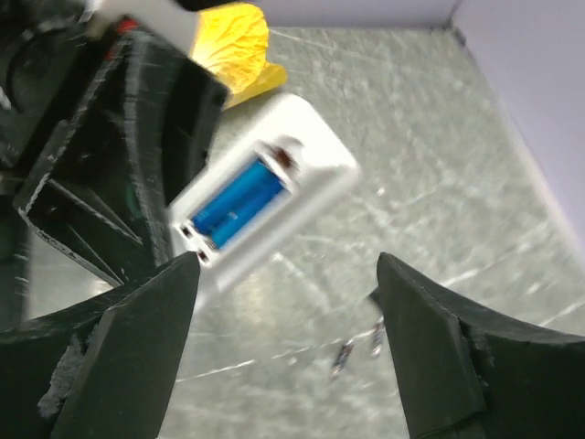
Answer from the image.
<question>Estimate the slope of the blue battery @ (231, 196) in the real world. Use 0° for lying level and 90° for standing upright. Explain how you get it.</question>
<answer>Ends: right (265, 165); left (196, 229)
Axis, left to right (right, down, forward): x=0.74, y=-0.62, z=-0.28
Up: x=0.19, y=-0.40, z=-0.89
Result: 40°</answer>
